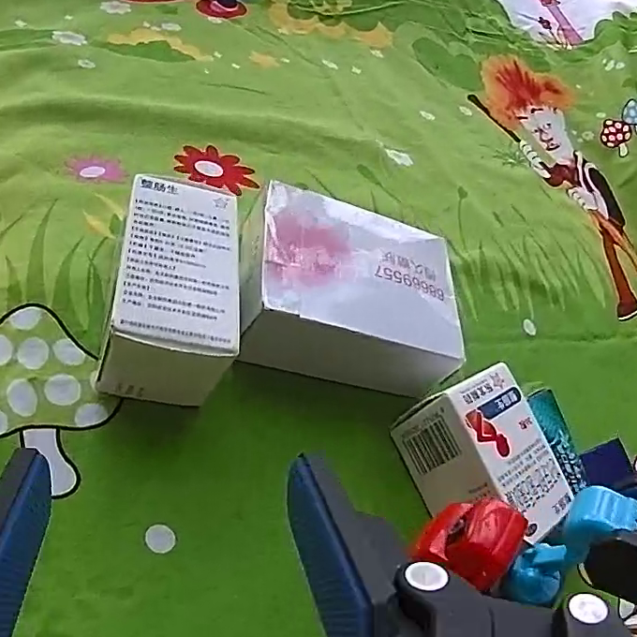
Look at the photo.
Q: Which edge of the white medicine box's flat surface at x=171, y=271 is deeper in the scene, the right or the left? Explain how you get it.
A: Normal (right, down, forward): (0.44, -0.50, -0.75)
Result: Right
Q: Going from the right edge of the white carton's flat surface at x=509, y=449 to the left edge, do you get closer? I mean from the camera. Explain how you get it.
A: Normal (right, down, forward): (0.43, -0.52, -0.74)
Result: Yep
